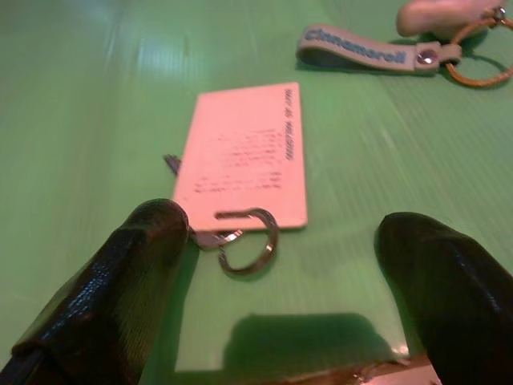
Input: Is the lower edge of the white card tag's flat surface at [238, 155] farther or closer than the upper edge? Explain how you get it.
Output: Normal (right, down, forward): x=-0.17, y=-0.58, z=-0.80
Result: Closer
